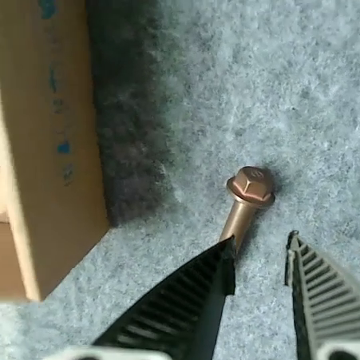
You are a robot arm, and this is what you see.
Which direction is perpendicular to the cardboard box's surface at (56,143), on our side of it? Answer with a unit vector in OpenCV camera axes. x=0.96, y=0.04, z=-0.27
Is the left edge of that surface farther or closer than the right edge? Closer.
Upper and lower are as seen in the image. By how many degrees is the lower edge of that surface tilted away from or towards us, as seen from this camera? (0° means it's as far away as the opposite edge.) Away by 1°.
